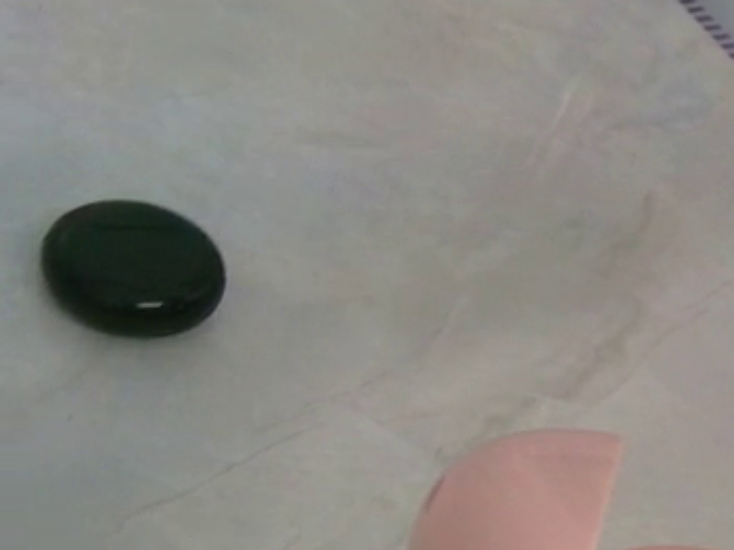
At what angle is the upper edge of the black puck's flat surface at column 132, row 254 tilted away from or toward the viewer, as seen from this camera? away by 42 deg
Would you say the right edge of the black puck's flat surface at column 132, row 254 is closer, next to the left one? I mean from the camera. no
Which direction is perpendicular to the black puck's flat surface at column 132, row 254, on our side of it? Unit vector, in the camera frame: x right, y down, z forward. [0.32, -0.65, -0.70]
